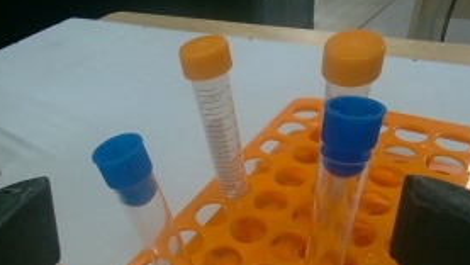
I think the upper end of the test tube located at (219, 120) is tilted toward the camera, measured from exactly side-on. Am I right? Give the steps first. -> Ends: upper (201, 36); lower (235, 199)
Axis, lower to upper (right, down, forward): x=-0.15, y=-0.79, z=-0.60
Result: yes
